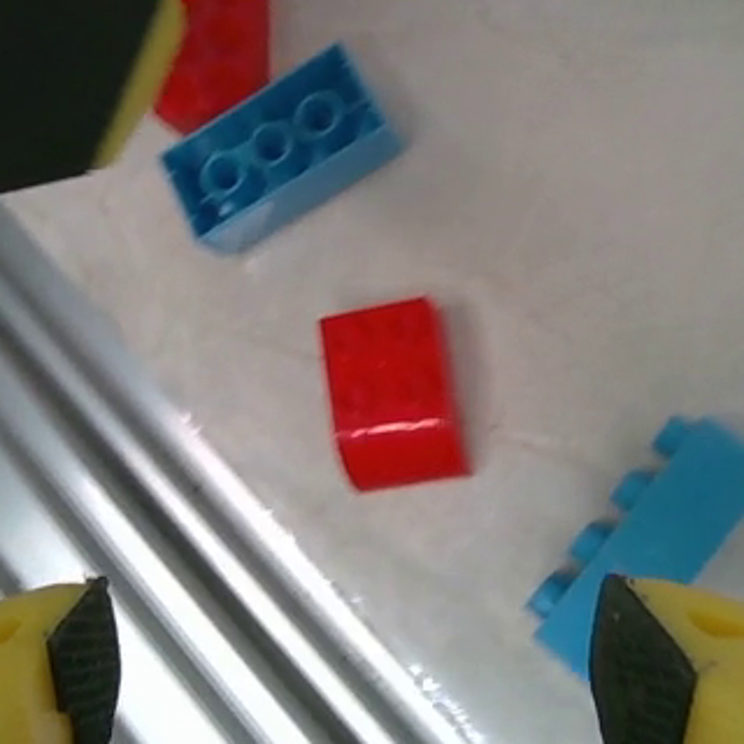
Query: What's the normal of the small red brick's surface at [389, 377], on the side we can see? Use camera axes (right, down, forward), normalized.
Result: x=-0.20, y=-0.13, z=-0.97
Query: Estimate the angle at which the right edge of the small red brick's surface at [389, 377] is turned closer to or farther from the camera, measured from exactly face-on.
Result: closer by 11 deg
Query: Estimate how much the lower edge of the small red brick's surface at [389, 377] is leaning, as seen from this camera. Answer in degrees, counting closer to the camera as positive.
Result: 7
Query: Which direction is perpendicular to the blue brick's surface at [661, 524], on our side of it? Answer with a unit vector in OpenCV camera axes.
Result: x=-0.25, y=-0.12, z=-0.96
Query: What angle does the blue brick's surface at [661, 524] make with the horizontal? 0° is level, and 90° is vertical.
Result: 1 deg
